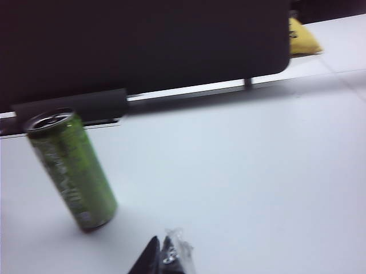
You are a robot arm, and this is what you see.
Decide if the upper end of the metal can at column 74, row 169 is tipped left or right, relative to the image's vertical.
Left.
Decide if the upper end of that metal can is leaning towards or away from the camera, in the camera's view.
Towards.
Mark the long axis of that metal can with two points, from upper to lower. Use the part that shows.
column 46, row 112 and column 101, row 224
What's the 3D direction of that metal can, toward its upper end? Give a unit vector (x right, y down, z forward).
[-0.20, -0.86, -0.46]
